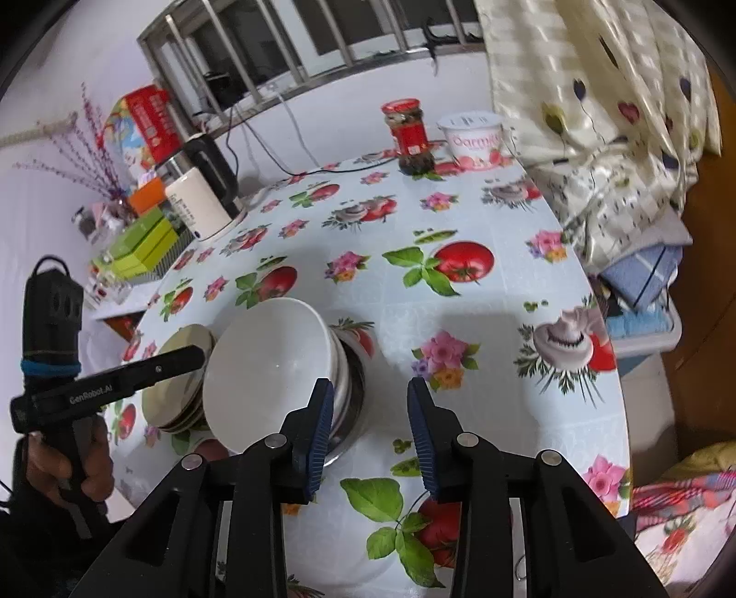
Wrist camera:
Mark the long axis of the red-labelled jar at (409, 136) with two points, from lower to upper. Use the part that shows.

(418, 174) and (399, 99)

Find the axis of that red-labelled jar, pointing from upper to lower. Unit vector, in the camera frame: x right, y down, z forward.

x=0.29, y=0.62, z=0.73

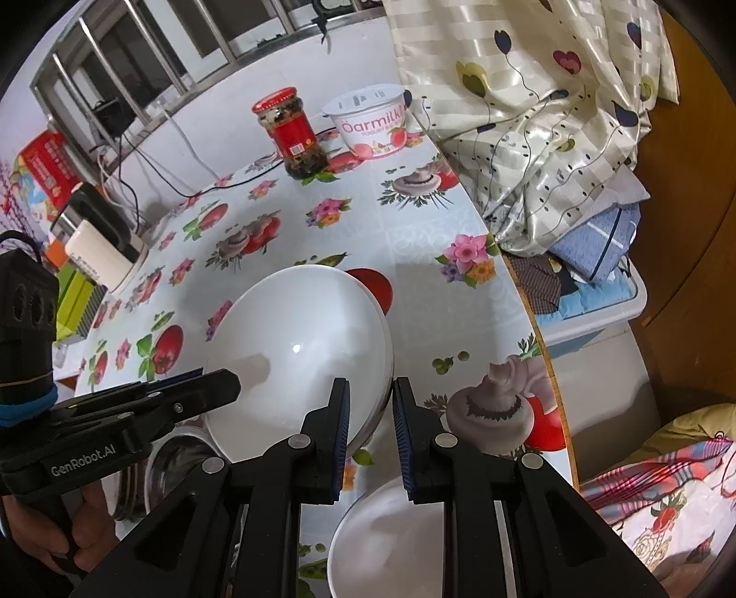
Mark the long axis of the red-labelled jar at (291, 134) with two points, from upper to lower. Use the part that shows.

(271, 93) and (312, 175)

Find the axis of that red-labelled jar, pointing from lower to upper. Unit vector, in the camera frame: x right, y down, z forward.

x=-0.27, y=-0.54, z=-0.80

